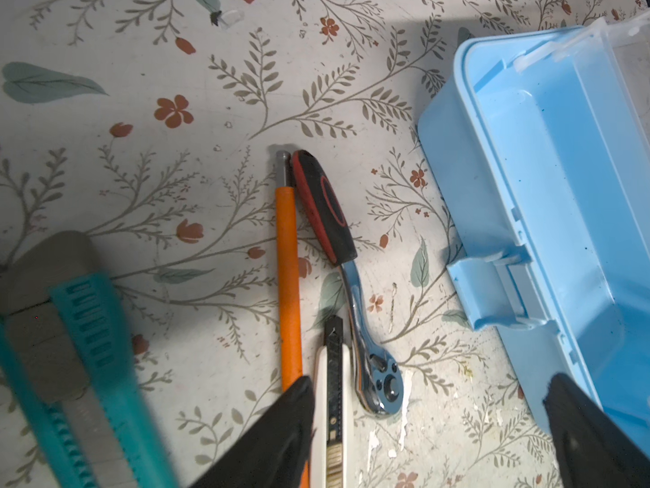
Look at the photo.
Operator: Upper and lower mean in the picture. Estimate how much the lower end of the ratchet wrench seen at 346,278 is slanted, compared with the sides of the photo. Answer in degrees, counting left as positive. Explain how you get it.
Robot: Ends: lower 389,416; upper 307,148
Result: -17
